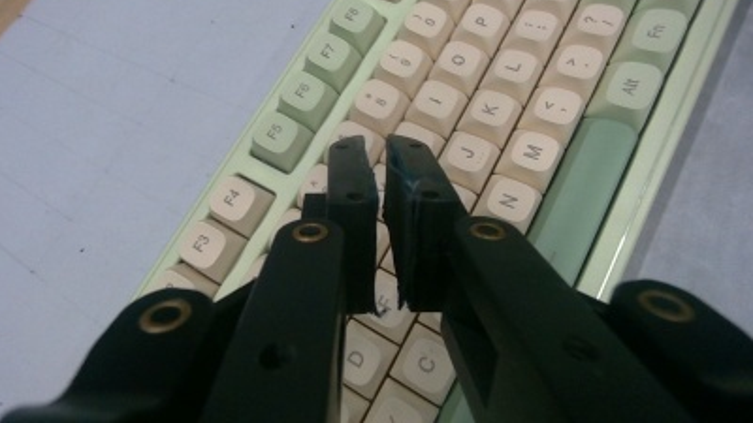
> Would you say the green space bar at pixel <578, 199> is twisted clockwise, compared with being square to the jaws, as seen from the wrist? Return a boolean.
True
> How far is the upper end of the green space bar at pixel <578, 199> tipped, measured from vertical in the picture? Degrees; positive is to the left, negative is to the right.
-24
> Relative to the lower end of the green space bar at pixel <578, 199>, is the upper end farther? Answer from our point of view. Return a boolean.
True
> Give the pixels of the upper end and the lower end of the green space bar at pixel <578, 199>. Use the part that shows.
<612, 120> and <545, 273>
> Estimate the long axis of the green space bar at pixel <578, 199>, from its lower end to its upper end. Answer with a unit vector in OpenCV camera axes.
(0.48, -0.86, 0.19)
